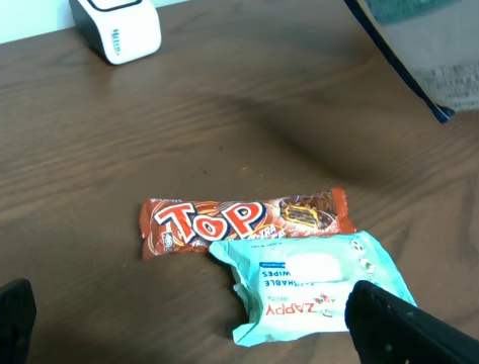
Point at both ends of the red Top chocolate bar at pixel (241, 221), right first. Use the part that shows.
(352, 211) and (140, 230)

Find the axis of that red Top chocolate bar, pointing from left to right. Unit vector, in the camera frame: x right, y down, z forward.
[0.98, -0.09, 0.19]

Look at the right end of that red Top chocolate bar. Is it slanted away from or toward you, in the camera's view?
away from me

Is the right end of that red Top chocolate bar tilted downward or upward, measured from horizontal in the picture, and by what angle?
upward by 5°

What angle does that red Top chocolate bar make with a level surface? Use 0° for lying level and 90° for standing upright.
3°

